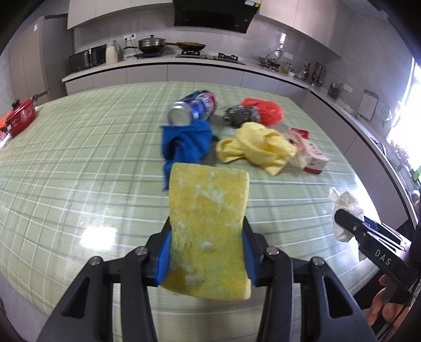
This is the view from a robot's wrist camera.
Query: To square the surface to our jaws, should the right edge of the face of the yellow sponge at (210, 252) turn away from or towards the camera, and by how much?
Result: Turn it away from the camera by 2 deg.
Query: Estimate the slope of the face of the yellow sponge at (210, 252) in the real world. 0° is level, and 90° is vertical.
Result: 21 deg.
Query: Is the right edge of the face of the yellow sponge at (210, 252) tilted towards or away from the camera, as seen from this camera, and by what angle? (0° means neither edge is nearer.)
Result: Away by 1 deg.
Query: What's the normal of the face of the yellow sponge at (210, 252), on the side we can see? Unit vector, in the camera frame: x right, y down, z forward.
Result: x=0.01, y=-0.40, z=-0.91
